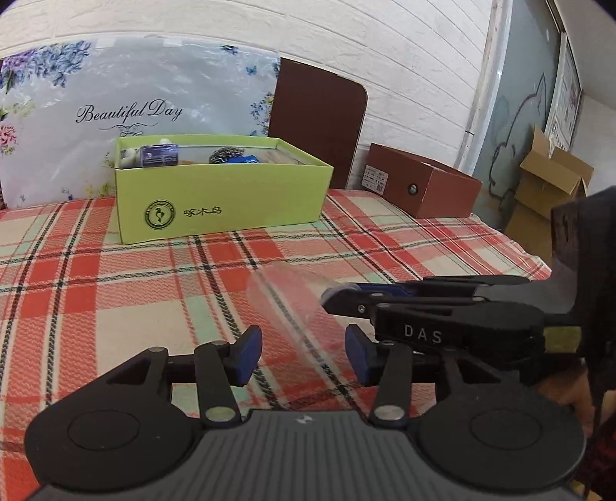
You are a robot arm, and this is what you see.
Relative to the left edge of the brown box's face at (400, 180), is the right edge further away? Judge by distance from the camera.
nope
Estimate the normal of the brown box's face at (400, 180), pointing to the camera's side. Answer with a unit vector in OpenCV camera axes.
[-0.82, 0.12, -0.56]
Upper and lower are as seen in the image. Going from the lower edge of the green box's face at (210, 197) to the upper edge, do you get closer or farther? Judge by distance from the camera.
closer
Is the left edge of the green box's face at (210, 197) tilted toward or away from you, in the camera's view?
toward me
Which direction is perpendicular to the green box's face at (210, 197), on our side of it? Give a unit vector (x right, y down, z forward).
[0.55, 0.55, -0.62]
